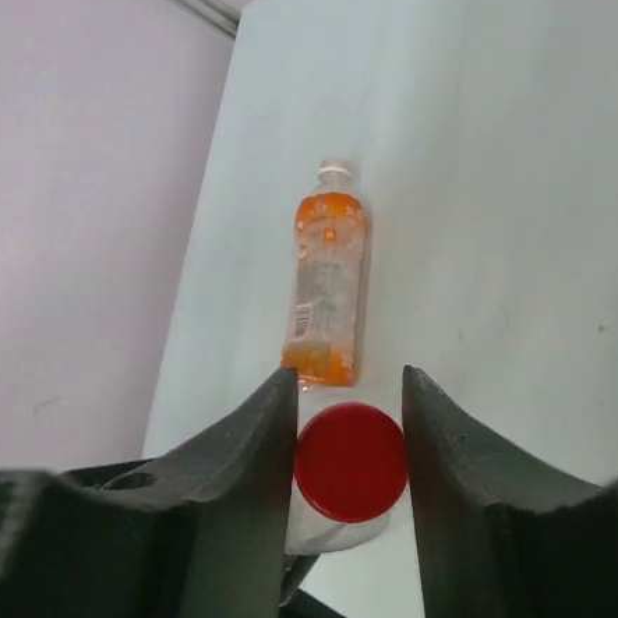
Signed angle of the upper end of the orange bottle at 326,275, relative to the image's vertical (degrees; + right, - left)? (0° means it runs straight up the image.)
5
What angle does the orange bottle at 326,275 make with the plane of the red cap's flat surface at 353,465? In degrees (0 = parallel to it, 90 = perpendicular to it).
1°
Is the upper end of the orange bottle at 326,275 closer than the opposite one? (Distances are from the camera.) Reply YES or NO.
NO
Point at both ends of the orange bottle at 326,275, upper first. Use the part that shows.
337,159 and 315,388
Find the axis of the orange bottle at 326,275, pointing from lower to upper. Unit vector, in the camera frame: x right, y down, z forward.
(0.10, -0.97, 0.24)
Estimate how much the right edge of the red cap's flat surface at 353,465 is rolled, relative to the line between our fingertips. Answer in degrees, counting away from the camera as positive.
4
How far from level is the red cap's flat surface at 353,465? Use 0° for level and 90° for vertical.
48°
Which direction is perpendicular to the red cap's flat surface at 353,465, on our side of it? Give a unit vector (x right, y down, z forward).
(-0.02, -0.22, -0.97)
